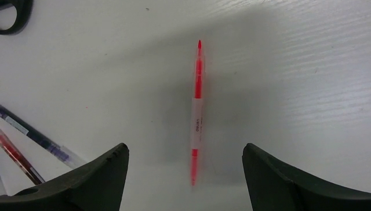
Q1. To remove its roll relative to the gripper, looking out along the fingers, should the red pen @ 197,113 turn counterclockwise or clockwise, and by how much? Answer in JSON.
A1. {"turn": "counterclockwise", "degrees": 2}

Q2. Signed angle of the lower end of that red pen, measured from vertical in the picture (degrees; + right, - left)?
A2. -2

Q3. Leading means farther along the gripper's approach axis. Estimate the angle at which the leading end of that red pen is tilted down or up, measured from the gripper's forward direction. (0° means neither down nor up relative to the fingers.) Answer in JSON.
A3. {"direction": "up", "degrees": 65}

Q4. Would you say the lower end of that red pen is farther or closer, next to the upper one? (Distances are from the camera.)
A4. Farther

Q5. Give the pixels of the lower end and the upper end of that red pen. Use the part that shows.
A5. 194,185 and 200,40

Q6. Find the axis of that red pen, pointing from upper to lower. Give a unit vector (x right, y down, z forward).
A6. [-0.02, 0.93, 0.37]

